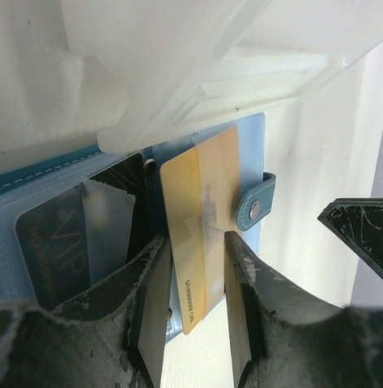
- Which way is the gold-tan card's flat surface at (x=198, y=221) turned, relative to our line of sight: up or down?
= down
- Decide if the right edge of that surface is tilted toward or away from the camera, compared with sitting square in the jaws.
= away
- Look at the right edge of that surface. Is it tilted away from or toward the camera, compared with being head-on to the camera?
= away
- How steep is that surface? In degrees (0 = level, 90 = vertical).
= 1°
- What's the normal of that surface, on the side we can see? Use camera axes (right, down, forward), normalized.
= (0.75, 0.20, -0.63)
